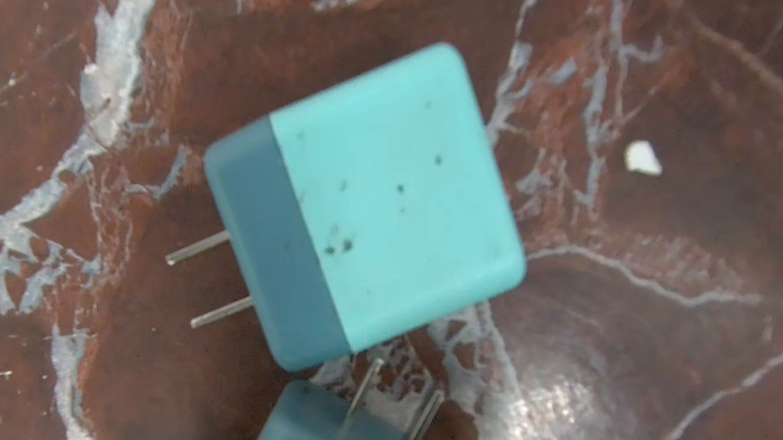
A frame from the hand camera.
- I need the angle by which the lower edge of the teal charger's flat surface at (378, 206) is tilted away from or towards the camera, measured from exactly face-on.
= towards by 4°
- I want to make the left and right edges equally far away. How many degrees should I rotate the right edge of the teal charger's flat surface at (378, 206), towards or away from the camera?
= turn it towards the camera by 5°
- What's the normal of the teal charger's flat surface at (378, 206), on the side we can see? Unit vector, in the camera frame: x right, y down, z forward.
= [0.11, -0.05, -0.99]
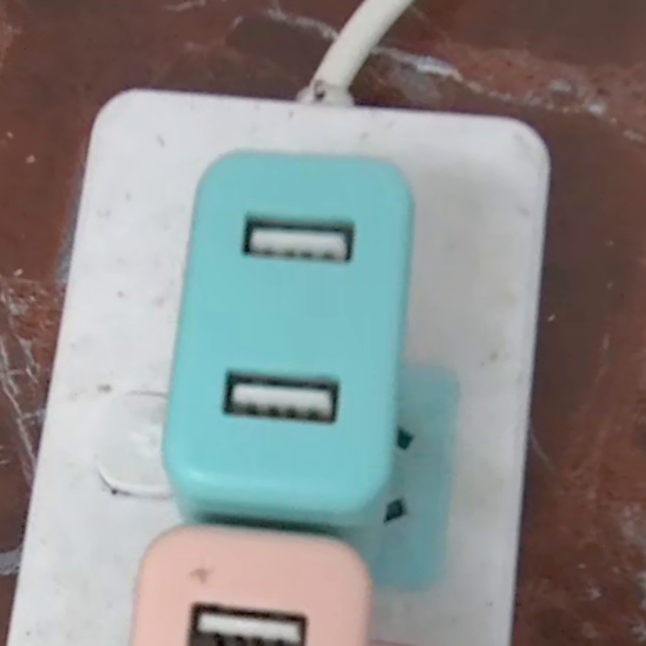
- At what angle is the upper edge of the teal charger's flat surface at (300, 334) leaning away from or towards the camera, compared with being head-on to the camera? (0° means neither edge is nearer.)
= away by 25°
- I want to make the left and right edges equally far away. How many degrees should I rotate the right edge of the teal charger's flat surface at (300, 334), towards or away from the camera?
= turn it away from the camera by 1°
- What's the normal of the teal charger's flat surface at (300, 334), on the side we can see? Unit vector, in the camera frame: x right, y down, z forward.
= [0.00, -0.44, -0.90]
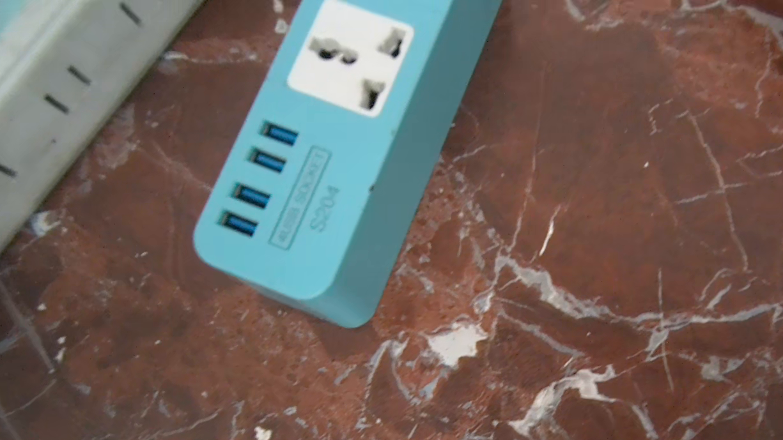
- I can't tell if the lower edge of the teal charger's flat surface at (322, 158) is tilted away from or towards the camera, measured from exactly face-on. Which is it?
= towards
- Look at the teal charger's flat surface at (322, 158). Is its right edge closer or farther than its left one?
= closer
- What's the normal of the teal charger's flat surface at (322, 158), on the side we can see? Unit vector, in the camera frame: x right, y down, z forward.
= [-0.34, -0.44, -0.83]
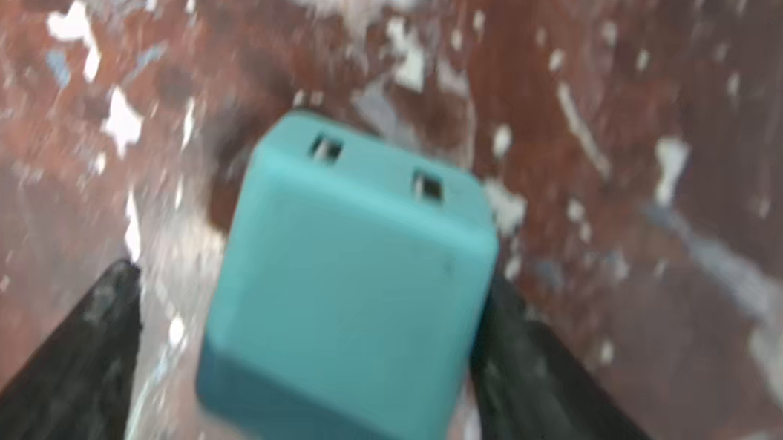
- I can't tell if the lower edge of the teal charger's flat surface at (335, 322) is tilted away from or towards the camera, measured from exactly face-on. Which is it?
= away
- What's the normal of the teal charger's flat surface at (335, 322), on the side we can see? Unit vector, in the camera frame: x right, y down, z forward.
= [0.00, 0.36, -0.93]
